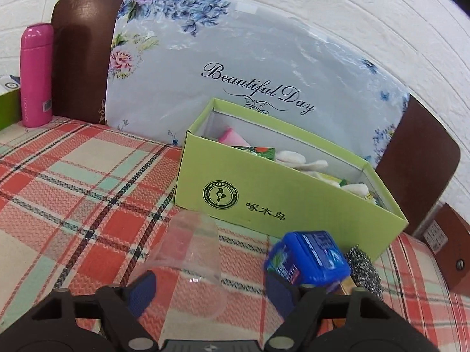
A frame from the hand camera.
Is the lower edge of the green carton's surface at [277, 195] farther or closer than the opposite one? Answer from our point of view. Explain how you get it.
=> Normal (right, down, forward): [-0.10, 0.52, -0.85]
Result: Farther
